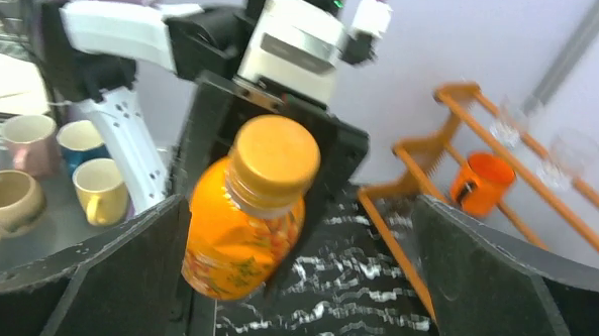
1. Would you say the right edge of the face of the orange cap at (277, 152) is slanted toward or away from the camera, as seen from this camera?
away from the camera
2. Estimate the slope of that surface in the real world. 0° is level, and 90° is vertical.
11 degrees
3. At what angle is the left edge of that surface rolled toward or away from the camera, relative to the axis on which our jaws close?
17 degrees toward the camera
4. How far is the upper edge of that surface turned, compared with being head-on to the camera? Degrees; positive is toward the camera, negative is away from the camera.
-37
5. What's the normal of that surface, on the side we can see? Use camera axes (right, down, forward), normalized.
(0.27, -0.56, -0.79)
